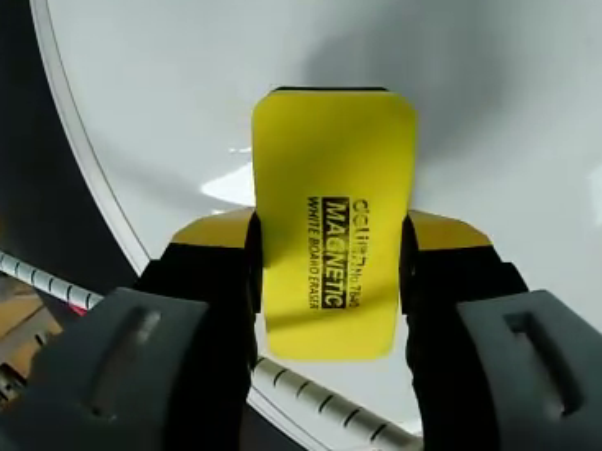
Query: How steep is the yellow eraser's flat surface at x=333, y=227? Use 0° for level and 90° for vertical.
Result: 2°.
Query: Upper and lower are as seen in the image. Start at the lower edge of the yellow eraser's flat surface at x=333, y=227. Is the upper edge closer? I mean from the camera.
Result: Yes.
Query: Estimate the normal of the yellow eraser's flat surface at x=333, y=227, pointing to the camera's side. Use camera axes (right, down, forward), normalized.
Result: x=-0.09, y=0.40, z=-0.91
